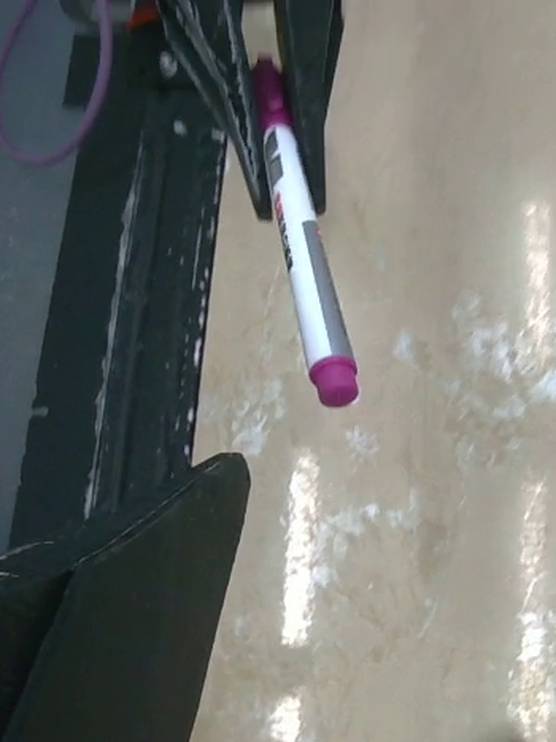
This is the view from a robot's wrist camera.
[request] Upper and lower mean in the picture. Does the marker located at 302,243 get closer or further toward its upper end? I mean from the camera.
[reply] Further
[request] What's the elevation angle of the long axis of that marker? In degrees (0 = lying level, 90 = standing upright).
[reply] 22°
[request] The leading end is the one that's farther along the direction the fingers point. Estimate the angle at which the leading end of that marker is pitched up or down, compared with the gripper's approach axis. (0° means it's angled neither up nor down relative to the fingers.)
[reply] Up by 5°
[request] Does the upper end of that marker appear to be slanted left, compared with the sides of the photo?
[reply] Yes
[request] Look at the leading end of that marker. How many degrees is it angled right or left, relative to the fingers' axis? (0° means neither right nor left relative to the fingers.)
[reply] Left by 15°
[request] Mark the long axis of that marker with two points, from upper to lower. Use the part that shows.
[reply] 260,57 and 339,406
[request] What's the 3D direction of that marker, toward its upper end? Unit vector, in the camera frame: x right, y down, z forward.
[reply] x=-0.12, y=-0.77, z=0.62
